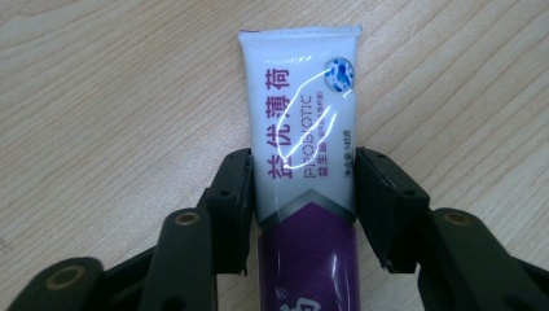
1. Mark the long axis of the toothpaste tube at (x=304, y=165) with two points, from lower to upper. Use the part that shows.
(x=314, y=310) and (x=294, y=26)
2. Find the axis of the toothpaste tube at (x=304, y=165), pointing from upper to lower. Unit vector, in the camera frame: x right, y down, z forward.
x=0.06, y=0.99, z=-0.12
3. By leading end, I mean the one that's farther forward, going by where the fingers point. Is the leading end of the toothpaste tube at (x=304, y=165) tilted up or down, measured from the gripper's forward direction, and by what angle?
Up by 65°.
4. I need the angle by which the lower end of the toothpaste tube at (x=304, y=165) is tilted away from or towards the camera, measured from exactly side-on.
Towards by 6°.
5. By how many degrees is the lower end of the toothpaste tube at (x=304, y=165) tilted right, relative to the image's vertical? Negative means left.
4
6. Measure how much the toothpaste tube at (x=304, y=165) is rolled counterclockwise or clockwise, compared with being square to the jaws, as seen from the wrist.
Counterclockwise by 4°.
